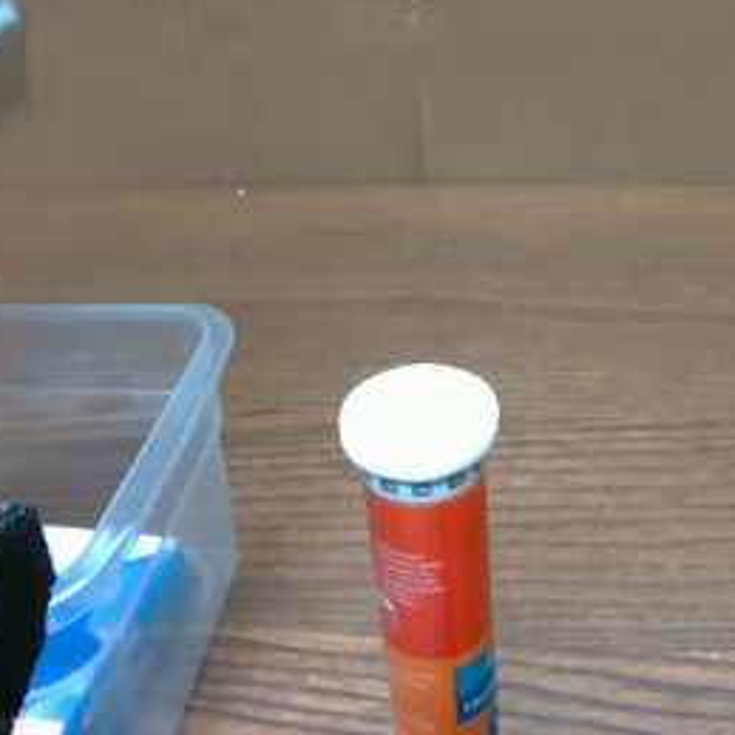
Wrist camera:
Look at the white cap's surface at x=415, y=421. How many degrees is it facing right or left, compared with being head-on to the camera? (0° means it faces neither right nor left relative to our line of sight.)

Left by 6 degrees

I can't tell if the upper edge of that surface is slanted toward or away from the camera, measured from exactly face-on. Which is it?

Away

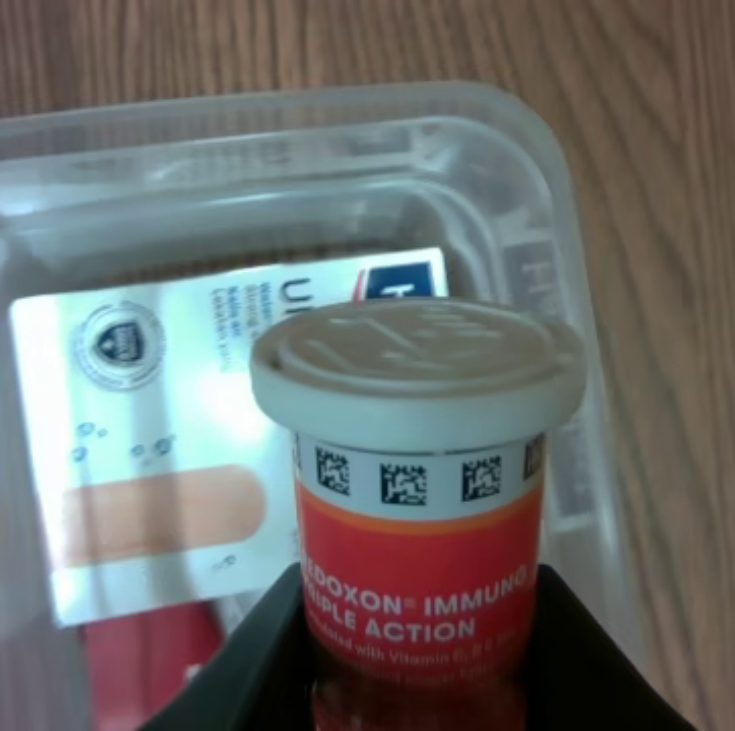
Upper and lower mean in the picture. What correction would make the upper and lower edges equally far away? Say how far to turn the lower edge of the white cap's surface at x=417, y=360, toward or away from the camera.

Turn it away from the camera by 66 degrees

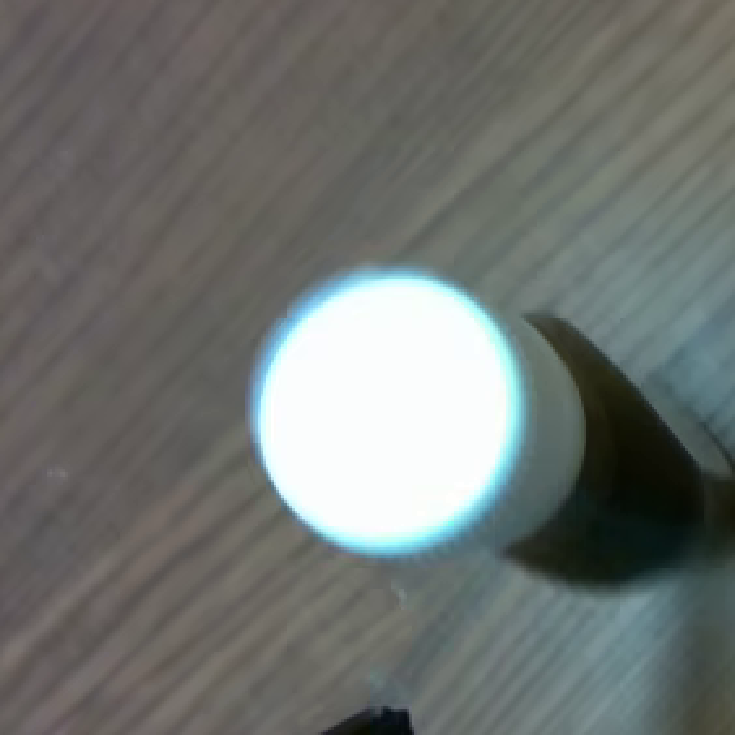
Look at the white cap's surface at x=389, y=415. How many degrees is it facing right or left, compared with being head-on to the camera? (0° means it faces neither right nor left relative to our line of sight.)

Left by 29 degrees

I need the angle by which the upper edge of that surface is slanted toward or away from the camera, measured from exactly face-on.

Away by 1 degree

